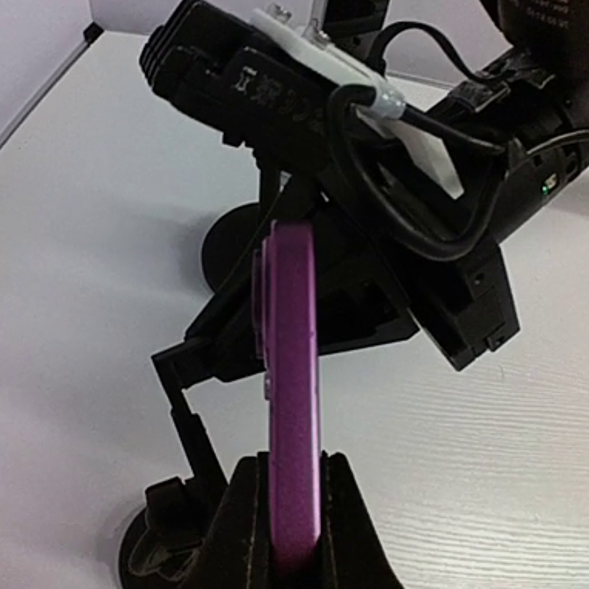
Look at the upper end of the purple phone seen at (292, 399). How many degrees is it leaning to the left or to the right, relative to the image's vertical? left by 2°
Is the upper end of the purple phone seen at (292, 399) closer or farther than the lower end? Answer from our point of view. farther
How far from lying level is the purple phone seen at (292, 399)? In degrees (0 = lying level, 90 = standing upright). 8°
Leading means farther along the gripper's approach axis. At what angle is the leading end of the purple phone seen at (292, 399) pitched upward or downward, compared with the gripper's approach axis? up by 33°
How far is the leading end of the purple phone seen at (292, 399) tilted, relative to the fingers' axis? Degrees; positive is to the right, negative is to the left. -3
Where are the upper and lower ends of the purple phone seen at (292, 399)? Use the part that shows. (286, 222) and (299, 575)
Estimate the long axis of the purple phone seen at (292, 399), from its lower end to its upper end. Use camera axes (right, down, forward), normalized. x=-0.04, y=-0.92, z=0.39
